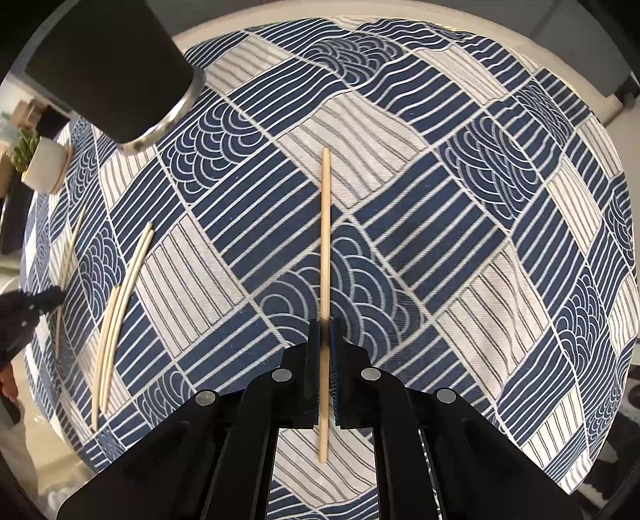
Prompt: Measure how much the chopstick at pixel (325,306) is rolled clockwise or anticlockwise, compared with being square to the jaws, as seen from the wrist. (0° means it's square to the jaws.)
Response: 0 deg.

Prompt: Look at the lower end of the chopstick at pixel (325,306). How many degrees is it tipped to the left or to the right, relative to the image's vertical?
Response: 0 deg.

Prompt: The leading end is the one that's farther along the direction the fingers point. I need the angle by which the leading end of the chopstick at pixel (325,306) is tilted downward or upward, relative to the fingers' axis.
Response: Up by 66 deg.

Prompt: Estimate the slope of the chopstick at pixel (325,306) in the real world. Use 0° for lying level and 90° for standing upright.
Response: 3 deg.

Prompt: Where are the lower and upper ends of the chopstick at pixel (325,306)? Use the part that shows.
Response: (323,462) and (325,147)

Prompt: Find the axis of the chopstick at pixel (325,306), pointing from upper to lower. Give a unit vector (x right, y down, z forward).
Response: x=-0.01, y=0.98, z=-0.19

